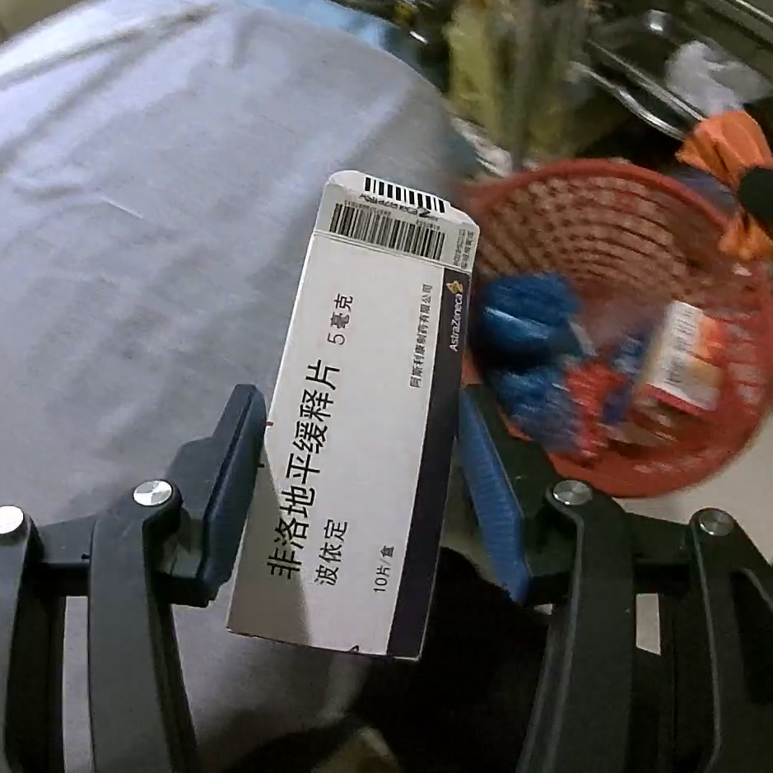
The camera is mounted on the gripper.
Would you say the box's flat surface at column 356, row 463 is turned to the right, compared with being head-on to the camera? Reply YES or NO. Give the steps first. Normal (right, down, forward): (0.23, -0.22, -0.95)
Result: YES
